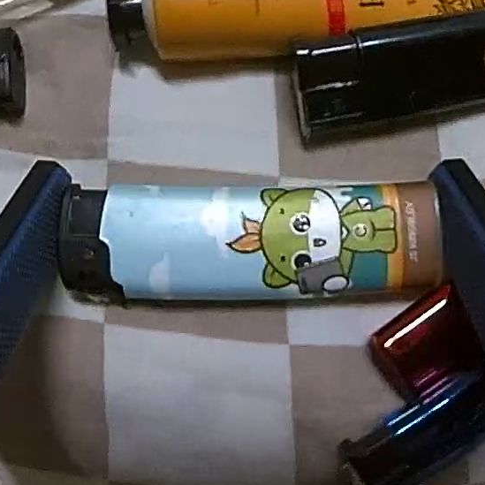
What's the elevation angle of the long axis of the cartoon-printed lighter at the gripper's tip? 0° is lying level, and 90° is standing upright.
1°
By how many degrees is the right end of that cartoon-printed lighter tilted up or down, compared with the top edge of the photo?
up by 2°
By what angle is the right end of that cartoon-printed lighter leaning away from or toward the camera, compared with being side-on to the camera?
away from the camera by 1°
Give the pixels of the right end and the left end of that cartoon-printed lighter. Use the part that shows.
x=439, y=232 and x=58, y=243
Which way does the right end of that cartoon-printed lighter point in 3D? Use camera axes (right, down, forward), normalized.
x=1.00, y=-0.03, z=0.00
